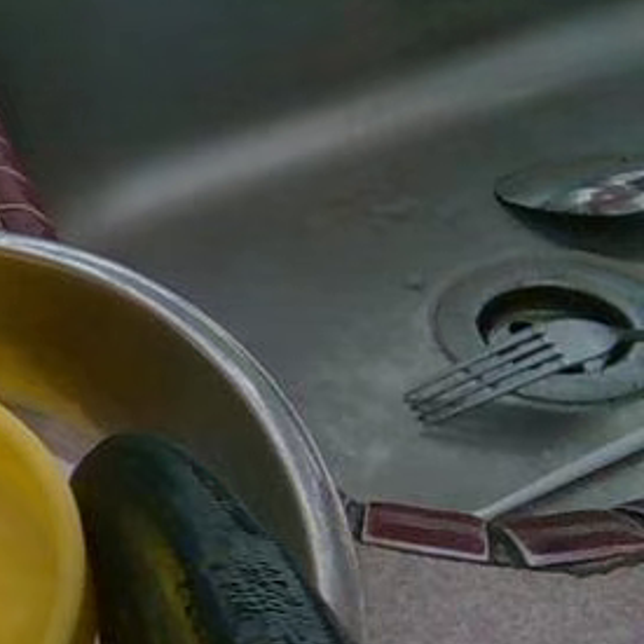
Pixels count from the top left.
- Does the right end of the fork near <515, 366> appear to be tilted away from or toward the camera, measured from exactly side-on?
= Away from the camera.
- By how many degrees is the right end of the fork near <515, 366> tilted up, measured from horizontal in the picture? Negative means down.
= 23
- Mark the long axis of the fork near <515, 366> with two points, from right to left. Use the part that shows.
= <633, 315> and <411, 410>
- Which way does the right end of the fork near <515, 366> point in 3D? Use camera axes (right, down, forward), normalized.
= [0.82, -0.36, 0.43]
